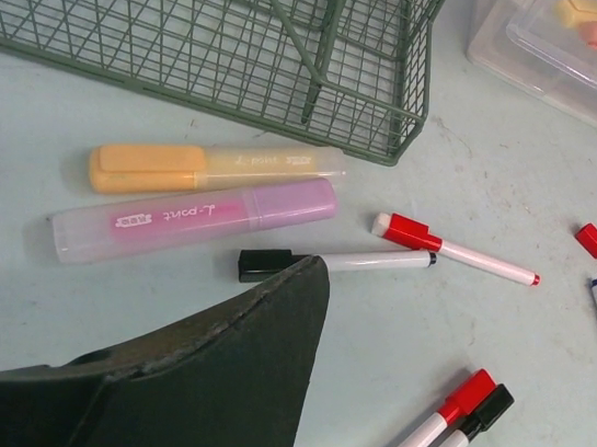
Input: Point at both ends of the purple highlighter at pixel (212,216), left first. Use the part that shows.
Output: (54,243) and (335,195)
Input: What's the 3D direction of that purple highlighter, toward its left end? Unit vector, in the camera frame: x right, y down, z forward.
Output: [-0.95, 0.19, -0.24]
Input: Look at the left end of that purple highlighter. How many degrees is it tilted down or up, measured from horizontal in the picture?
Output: Down by 10°
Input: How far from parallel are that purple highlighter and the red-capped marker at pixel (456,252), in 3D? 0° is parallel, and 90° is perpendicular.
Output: 33°
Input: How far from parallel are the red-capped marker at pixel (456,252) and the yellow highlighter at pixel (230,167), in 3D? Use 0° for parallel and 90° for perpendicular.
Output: 30°
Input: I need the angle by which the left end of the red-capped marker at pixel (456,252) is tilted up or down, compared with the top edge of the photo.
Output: Up by 21°
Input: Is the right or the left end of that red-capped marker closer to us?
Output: Left
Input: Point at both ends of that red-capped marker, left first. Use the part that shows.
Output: (374,220) and (539,283)
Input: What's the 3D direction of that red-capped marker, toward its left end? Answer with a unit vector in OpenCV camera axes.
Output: [-0.93, -0.35, -0.07]
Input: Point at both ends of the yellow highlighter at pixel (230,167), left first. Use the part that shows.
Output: (89,173) and (345,162)
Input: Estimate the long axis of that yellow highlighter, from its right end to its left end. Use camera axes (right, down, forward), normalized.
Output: [-0.95, 0.11, -0.30]
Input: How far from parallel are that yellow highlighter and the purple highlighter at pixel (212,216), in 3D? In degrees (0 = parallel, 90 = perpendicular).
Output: 6°
